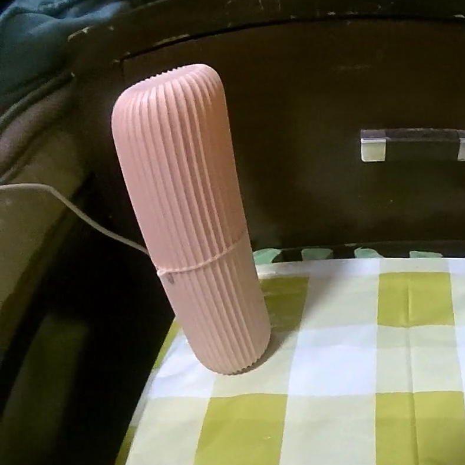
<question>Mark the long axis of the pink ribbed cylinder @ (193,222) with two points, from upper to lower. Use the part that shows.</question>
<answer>(170,70) and (237,372)</answer>
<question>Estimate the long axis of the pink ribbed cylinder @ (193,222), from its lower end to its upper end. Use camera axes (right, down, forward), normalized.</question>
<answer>x=-0.20, y=-0.85, z=-0.48</answer>
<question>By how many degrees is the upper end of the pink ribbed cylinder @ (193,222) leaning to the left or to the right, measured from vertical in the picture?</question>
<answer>12° left</answer>
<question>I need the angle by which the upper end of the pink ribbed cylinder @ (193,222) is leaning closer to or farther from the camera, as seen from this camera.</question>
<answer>30° closer</answer>
